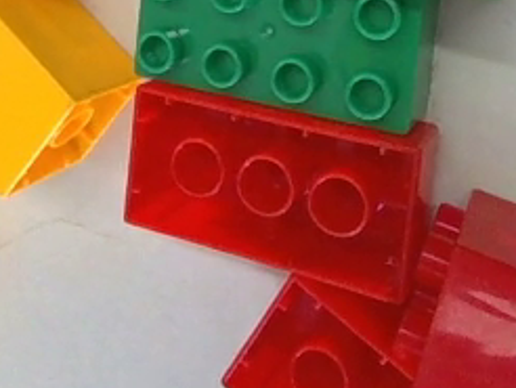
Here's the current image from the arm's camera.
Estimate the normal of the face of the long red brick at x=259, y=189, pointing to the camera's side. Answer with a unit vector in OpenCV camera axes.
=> [-0.37, 0.26, -0.89]
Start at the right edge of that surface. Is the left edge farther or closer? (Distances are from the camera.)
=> Farther
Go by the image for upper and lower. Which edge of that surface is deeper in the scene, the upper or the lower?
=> The lower edge
